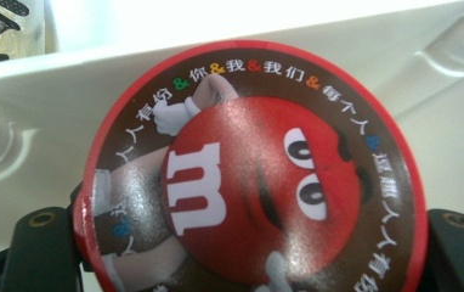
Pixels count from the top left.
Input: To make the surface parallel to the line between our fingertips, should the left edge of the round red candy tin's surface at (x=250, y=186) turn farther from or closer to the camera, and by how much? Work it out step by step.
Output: Normal (right, down, forward): [0.12, -0.23, -0.97]
Line between the fingertips: [0.99, 0.01, 0.10]
Result: Turn it 1 degree farther from the camera.
